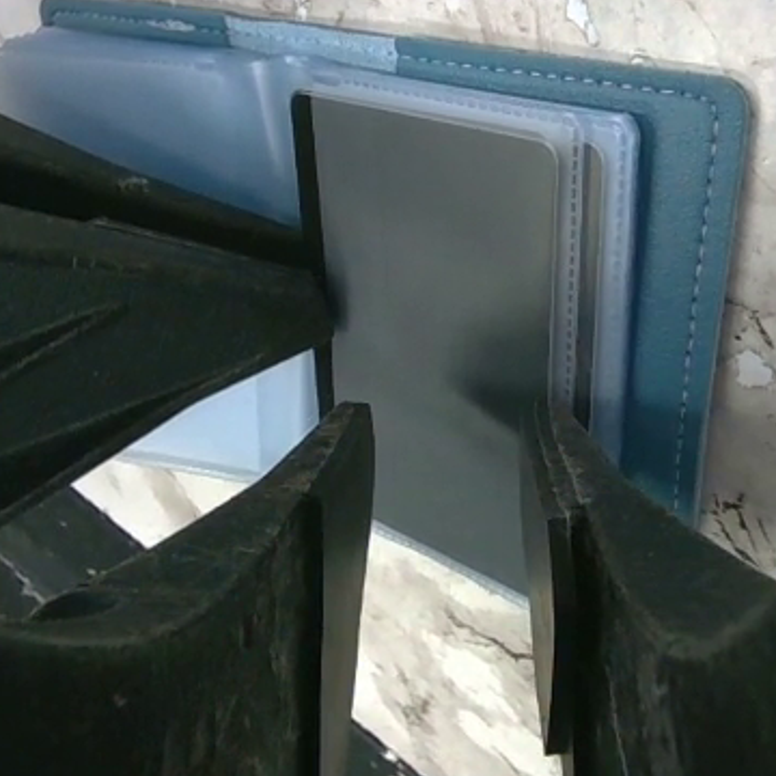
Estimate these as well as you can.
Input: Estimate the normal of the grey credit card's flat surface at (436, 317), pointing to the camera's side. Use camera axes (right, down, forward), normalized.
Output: [-0.62, 0.43, -0.66]
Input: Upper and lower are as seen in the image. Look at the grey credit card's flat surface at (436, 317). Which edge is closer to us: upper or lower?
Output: Upper.
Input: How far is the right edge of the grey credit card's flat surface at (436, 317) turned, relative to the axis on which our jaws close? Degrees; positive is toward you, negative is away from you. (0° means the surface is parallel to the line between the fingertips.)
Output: 33
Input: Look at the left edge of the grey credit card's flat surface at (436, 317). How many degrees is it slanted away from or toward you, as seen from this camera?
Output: Away by 39°.
